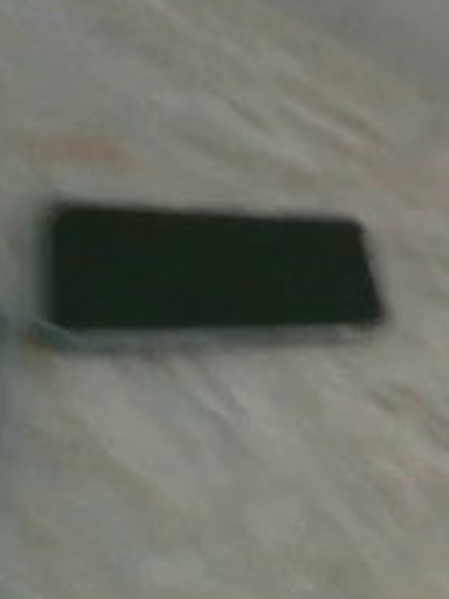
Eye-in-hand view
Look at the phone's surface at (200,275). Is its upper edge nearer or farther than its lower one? farther
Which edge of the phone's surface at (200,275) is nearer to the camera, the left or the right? left
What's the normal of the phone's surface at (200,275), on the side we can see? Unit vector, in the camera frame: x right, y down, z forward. (0.32, -0.60, -0.73)
